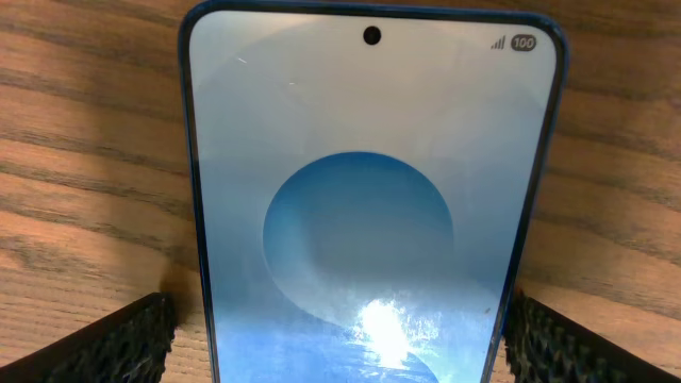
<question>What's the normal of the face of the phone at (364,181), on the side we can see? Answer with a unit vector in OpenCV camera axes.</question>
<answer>[-0.02, 0.33, -0.95]</answer>
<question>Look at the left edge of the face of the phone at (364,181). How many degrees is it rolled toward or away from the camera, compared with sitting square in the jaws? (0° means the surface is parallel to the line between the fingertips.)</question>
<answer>1° away</answer>
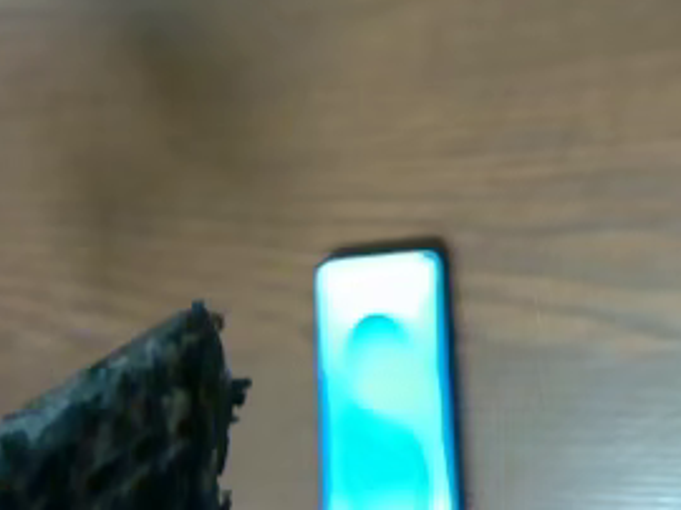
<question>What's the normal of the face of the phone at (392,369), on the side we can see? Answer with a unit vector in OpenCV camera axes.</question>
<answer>[-0.65, 0.05, -0.76]</answer>
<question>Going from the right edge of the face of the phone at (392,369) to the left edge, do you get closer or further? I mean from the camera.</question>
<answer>further</answer>
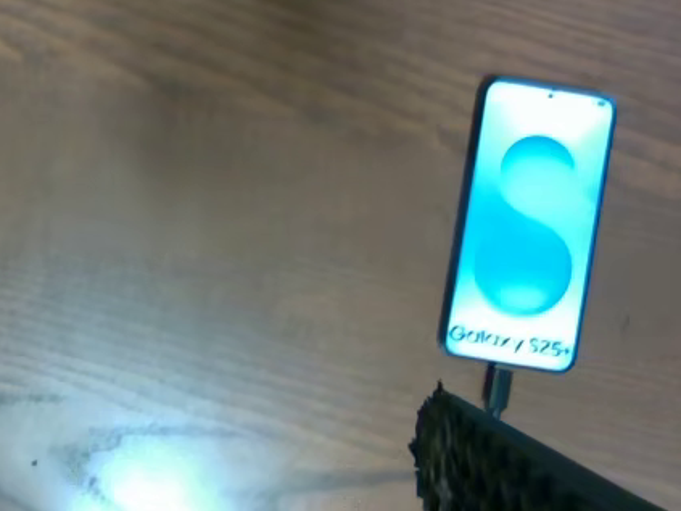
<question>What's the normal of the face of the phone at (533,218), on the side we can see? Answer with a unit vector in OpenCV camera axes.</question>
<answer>[0.27, 0.05, -0.96]</answer>
